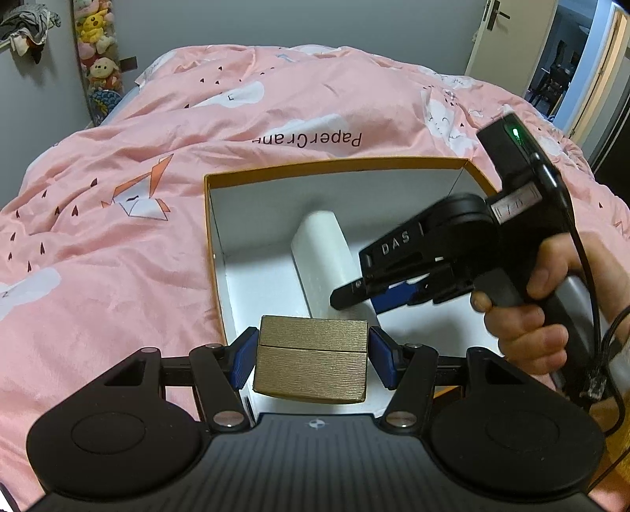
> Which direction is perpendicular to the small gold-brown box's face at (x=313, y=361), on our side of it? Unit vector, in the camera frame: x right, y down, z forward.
(-0.13, -0.48, -0.86)
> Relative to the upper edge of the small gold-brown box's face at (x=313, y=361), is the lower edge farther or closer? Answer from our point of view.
Closer
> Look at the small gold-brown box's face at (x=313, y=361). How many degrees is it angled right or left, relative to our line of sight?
Left by 8 degrees
